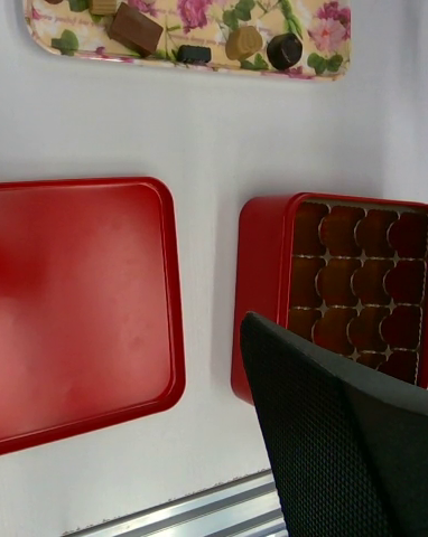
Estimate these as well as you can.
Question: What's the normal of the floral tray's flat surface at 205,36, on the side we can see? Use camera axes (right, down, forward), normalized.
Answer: x=0.58, y=0.09, z=-0.81

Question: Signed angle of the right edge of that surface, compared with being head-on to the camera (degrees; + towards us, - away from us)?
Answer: -36

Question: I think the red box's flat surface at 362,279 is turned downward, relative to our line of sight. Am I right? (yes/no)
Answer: Yes

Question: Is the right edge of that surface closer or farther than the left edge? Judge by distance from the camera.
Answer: Farther

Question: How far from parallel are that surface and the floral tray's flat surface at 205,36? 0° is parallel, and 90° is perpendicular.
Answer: 3 deg

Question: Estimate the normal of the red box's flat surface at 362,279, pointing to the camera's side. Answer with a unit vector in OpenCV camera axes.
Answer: x=0.55, y=0.08, z=-0.83

